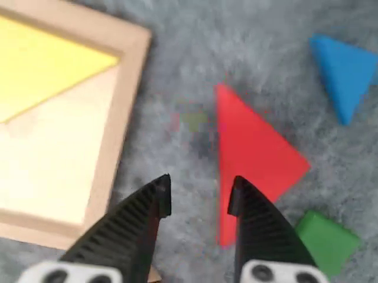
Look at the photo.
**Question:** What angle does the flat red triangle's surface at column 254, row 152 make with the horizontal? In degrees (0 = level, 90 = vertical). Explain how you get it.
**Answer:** Normal (right, down, forward): (0.04, 0.31, -0.95)
Up: (0.06, 0.29, -0.96)
Result: 2 deg.

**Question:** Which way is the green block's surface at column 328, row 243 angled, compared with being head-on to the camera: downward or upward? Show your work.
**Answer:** Normal (right, down, forward): (0.03, 0.27, -0.96)
Result: Downward.

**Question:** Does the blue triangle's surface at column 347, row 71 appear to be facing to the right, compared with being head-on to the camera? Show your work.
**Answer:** Normal (right, down, forward): (0.10, 0.30, -0.95)
Result: Yes.

